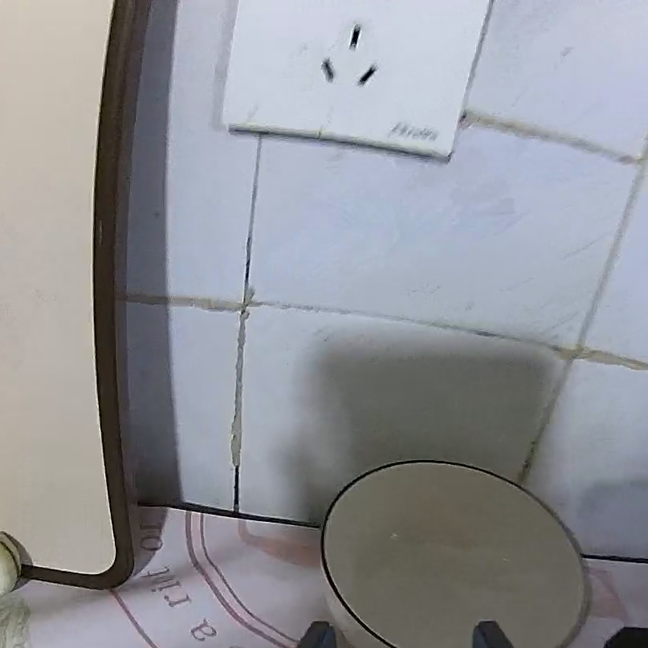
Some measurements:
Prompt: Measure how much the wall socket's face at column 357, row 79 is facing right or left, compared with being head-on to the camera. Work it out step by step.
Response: Normal (right, down, forward): [-0.05, 0.49, -0.87]
Result: 1° left

